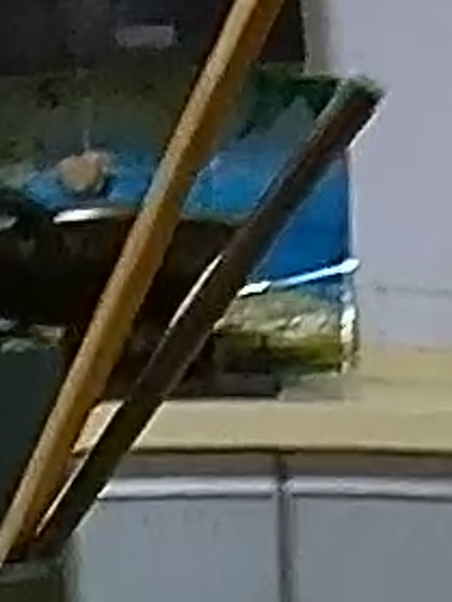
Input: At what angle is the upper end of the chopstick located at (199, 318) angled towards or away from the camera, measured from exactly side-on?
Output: Towards the camera by 5°
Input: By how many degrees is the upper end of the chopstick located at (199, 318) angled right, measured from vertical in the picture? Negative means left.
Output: 35
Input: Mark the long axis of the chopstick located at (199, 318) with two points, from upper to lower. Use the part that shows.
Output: (371, 82) and (32, 566)
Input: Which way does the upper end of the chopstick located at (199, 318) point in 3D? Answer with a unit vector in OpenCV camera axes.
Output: [0.55, -0.83, -0.06]
